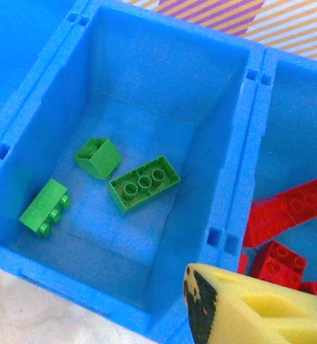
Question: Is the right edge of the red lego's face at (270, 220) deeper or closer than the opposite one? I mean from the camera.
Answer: deeper

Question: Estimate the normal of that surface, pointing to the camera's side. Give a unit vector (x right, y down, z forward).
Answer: [0.66, -0.16, -0.73]

